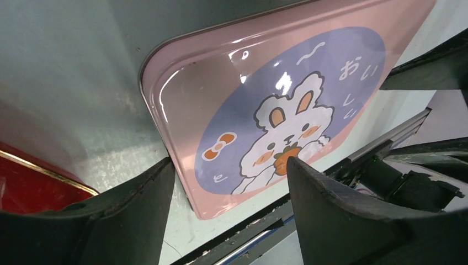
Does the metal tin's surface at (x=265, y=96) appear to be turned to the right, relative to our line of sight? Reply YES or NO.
YES

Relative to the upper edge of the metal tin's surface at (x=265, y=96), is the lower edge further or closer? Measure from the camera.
Further.

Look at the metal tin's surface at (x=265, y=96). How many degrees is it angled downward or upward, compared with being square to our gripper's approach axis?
2° downward.

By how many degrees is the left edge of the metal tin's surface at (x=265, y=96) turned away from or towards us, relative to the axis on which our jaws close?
28° towards us.

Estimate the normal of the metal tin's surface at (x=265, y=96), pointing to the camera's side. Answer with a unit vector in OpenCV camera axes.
(0.47, 0.70, -0.55)

